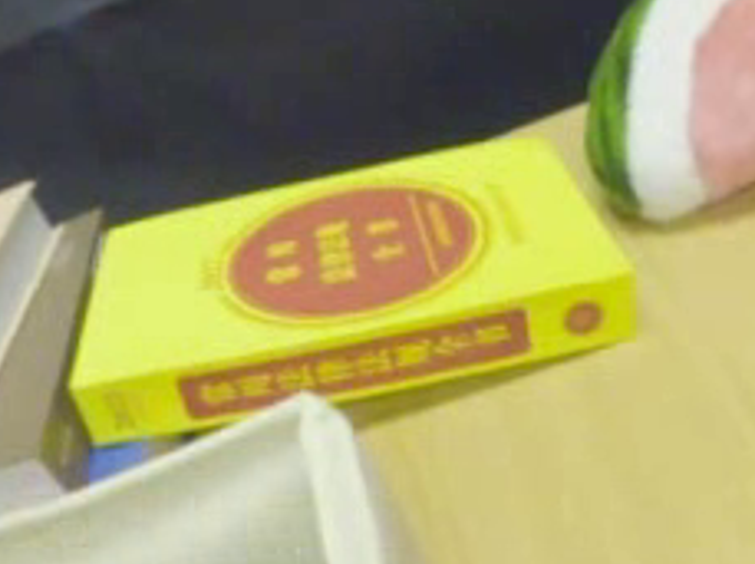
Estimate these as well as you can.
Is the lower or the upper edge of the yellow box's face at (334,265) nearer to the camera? the lower edge
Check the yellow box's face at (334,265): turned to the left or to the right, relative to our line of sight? to the left
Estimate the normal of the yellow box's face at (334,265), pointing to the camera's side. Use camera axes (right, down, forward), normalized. x=-0.19, y=-0.82, z=-0.54
